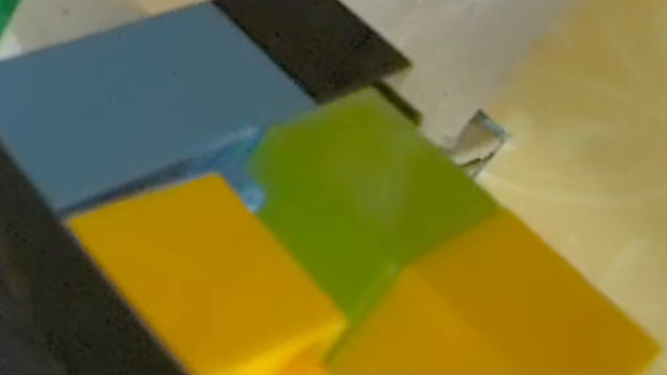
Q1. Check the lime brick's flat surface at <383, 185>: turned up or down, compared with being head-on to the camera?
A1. up

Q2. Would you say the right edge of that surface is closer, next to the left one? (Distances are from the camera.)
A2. no

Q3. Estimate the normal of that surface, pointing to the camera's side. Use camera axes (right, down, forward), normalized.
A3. (0.47, -0.62, -0.63)

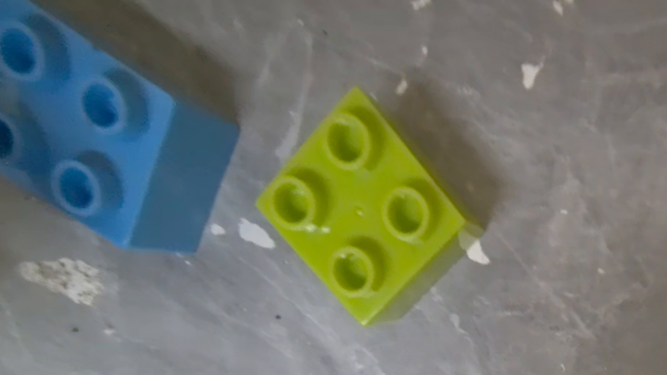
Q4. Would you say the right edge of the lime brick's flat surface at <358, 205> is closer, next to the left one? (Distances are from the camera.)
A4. yes

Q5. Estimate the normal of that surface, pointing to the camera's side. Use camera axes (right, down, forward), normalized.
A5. (-0.37, -0.18, -0.91)

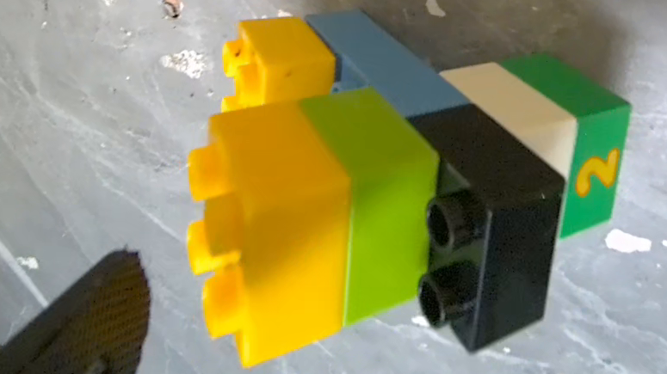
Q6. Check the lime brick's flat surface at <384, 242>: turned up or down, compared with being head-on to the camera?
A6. down

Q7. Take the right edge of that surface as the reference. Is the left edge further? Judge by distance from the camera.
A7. no

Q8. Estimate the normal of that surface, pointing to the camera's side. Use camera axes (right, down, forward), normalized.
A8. (0.32, 0.52, -0.80)

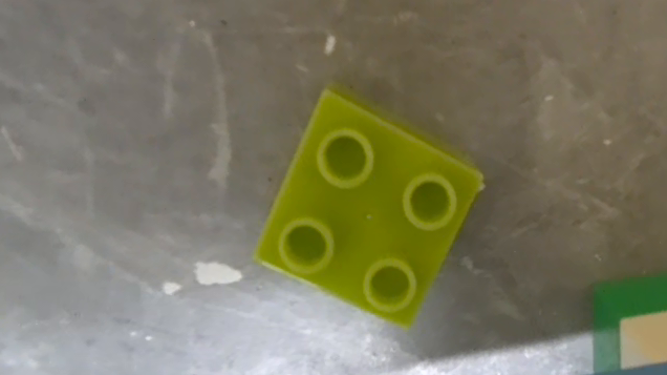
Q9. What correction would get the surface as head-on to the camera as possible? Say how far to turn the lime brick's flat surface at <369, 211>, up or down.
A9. turn it 10° up

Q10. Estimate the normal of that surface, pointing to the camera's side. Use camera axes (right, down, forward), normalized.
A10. (-0.05, 0.15, -0.99)

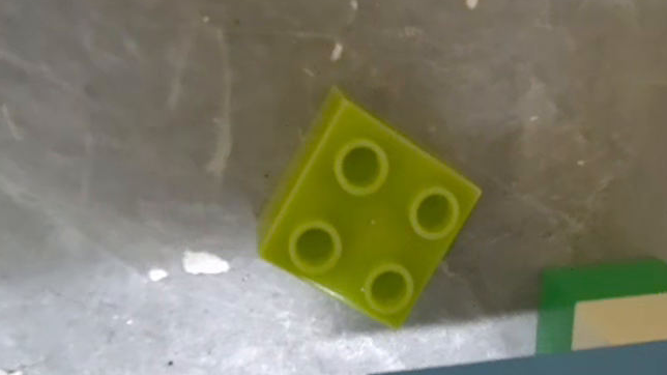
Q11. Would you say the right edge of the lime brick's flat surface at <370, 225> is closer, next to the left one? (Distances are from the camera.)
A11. no

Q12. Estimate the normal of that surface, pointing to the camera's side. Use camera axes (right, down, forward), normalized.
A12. (0.13, 0.22, -0.97)

